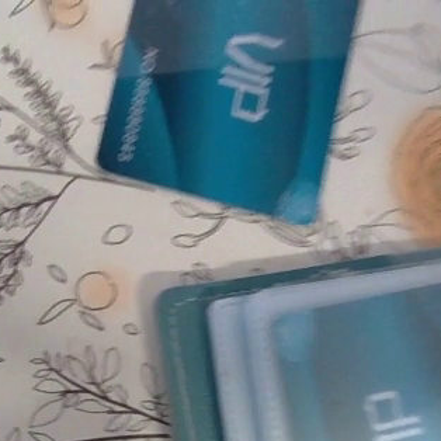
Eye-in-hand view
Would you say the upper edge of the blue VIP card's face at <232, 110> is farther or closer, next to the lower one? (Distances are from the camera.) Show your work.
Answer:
Normal (right, down, forward): x=0.25, y=-0.21, z=-0.95
Result: Farther.
